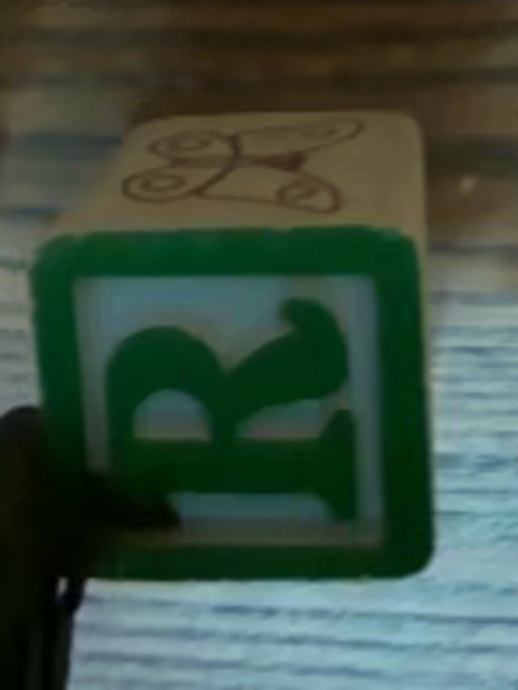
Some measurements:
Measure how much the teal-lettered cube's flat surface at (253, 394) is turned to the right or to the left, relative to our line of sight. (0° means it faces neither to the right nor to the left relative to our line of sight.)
Left by 6 deg
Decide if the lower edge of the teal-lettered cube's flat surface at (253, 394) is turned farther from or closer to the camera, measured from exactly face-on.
Farther
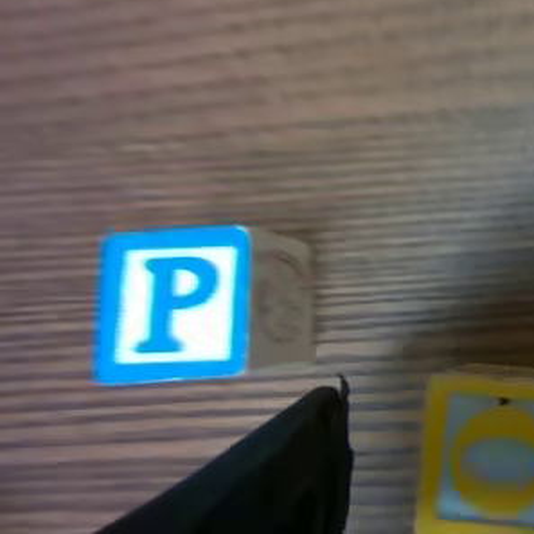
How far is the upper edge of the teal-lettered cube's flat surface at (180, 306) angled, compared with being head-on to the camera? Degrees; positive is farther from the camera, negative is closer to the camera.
5
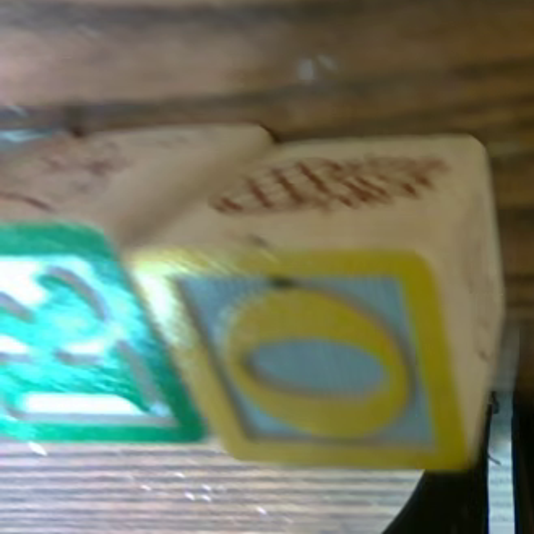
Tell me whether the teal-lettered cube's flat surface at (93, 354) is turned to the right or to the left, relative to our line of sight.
Left
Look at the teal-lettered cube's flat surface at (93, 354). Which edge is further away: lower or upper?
Lower
